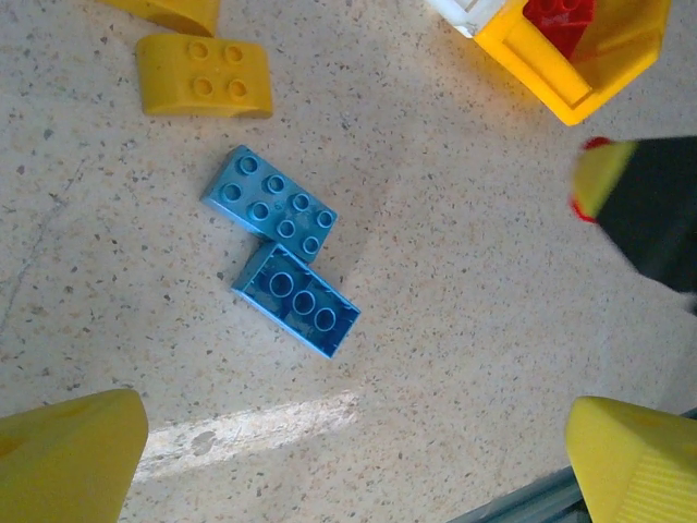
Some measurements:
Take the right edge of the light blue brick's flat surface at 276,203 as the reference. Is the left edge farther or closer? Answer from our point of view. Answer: closer
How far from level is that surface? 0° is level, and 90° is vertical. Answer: 1 deg
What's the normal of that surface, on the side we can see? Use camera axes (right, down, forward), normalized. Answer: [0.53, 0.05, -0.85]
